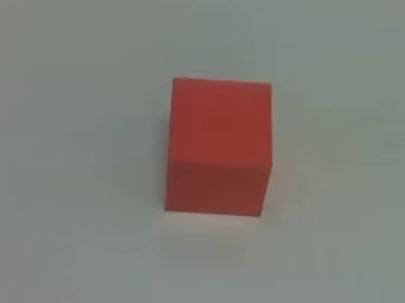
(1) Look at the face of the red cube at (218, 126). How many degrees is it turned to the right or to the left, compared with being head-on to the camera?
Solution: right by 5°
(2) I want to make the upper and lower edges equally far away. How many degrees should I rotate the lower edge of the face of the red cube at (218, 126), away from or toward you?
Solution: turn it away from me by 36°
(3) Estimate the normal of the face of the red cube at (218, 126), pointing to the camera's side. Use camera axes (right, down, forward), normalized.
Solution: (0.05, -0.56, -0.83)
